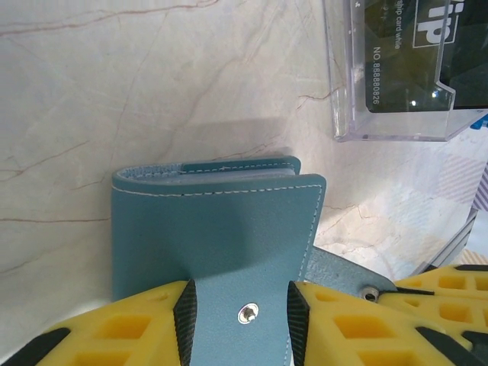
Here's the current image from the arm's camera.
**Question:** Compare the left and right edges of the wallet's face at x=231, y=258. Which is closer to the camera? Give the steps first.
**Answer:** Normal (right, down, forward): (0.50, 0.31, -0.81)
Result: the left edge

